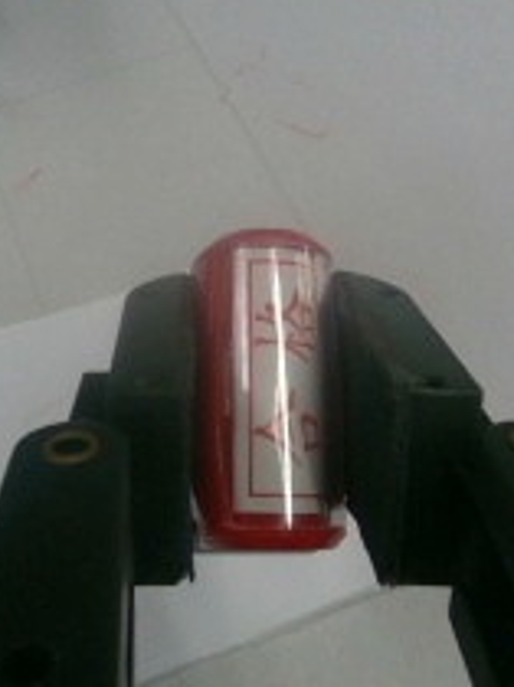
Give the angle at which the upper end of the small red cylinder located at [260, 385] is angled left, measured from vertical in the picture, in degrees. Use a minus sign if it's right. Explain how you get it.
Ends: upper [257, 231]; lower [264, 548]
Result: 1
